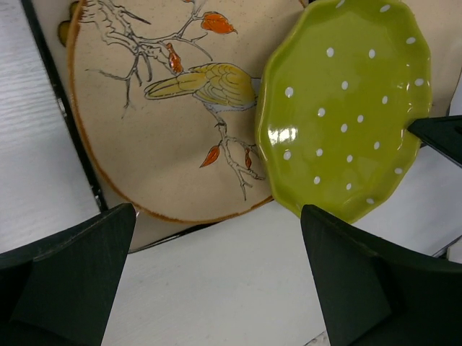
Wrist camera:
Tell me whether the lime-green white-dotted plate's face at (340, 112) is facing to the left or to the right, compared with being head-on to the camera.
Right

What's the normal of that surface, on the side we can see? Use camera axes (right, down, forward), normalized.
x=0.40, y=0.26, z=-0.88

